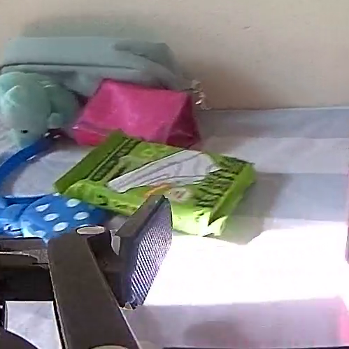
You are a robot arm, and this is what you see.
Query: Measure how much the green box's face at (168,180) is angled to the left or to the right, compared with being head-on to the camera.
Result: 6 deg left
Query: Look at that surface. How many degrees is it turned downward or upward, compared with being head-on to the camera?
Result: 54 deg up
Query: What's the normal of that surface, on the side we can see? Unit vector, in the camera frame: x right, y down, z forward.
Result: [-0.06, -0.82, -0.58]
